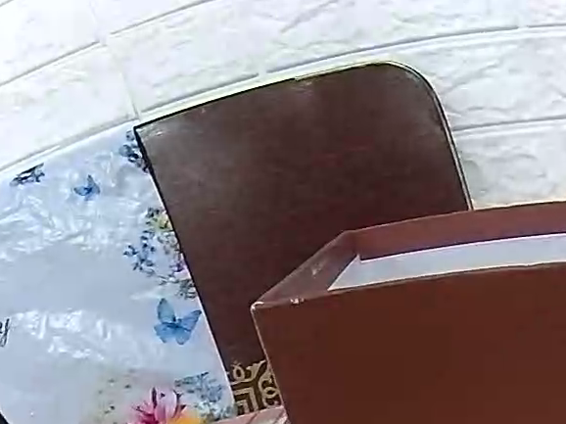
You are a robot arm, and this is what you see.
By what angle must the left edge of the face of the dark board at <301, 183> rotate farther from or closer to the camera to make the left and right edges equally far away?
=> Turn it closer to the camera by 8°.
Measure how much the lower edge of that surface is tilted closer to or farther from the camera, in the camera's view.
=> Closer to the camera by 5°.
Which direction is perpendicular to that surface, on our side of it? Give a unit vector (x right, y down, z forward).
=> [-0.16, -0.05, -0.99]
